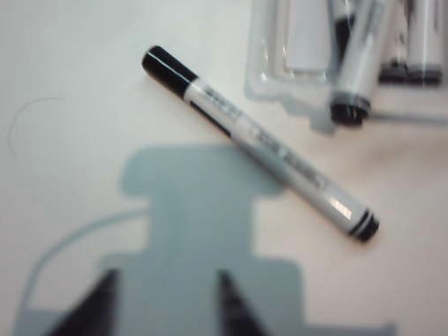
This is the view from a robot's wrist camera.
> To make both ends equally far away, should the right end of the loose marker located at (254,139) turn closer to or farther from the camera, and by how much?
Turn it 8° farther from the camera
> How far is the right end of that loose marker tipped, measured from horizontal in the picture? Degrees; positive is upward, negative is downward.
-39
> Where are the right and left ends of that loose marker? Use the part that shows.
(373,235) and (146,51)
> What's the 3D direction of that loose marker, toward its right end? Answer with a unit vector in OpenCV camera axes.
(0.76, 0.64, -0.13)
